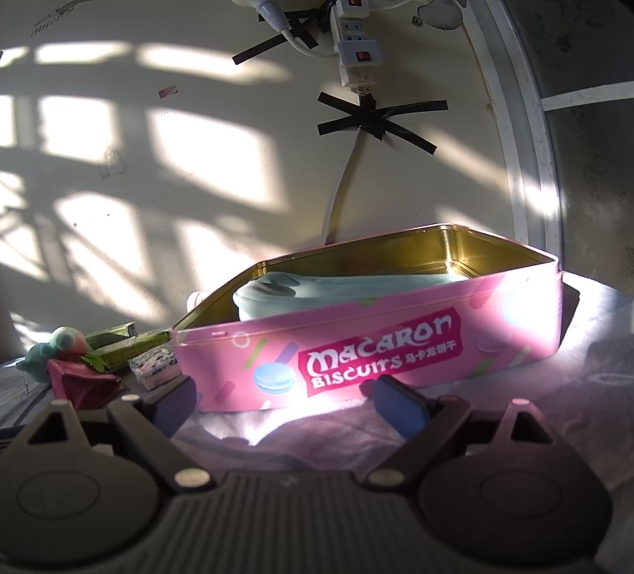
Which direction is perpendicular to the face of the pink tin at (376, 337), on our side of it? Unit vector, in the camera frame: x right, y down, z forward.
[-0.08, 0.26, -0.96]
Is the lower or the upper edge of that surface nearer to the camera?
the upper edge
